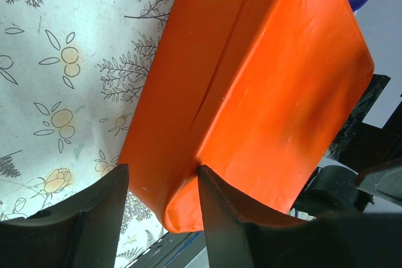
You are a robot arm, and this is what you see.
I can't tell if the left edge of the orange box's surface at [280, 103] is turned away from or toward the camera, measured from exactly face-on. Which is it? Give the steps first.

Normal (right, down, forward): x=0.66, y=0.40, z=-0.64
Result: toward

